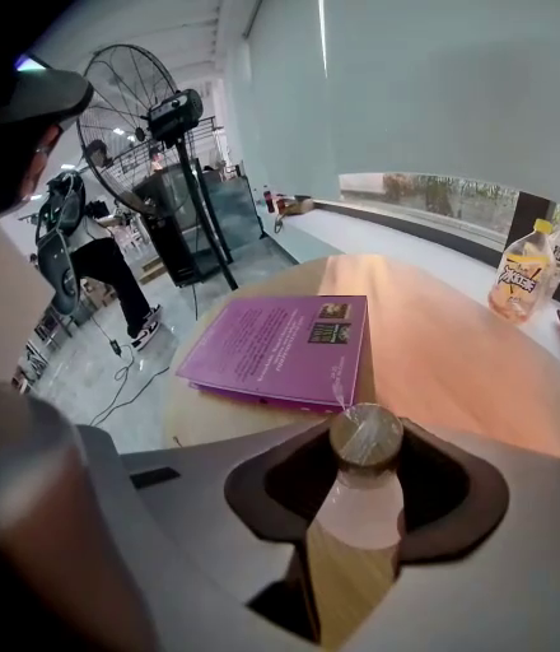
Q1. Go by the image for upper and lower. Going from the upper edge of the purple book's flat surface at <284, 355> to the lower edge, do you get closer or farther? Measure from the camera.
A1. closer

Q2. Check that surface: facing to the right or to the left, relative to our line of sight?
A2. to the left

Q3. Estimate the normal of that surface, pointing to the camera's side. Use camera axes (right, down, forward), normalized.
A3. (-0.36, -0.72, -0.60)

